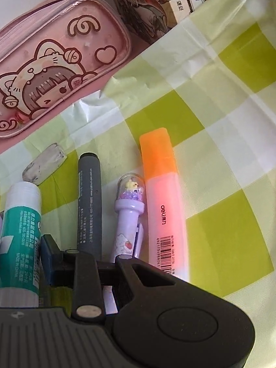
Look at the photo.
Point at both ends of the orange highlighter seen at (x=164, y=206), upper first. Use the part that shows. (x=151, y=130) and (x=168, y=283)
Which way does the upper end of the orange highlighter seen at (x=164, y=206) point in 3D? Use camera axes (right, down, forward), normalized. x=-0.09, y=-0.85, z=0.51
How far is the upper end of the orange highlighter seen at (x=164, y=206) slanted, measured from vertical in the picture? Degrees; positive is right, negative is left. -6
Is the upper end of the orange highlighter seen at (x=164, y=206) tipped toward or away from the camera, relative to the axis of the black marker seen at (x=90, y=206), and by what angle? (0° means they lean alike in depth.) Toward the camera by 6°
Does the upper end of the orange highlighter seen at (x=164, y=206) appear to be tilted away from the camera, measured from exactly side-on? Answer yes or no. Yes
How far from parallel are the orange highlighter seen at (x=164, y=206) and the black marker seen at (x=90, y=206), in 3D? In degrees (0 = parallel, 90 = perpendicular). 8°
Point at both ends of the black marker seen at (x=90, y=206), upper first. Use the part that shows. (x=87, y=152) and (x=89, y=260)
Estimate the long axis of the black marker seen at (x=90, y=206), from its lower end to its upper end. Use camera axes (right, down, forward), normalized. x=-0.16, y=-0.78, z=0.61
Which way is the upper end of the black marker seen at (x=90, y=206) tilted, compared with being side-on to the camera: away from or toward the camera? Away from the camera
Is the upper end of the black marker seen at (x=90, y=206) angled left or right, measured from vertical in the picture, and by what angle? Left by 1°
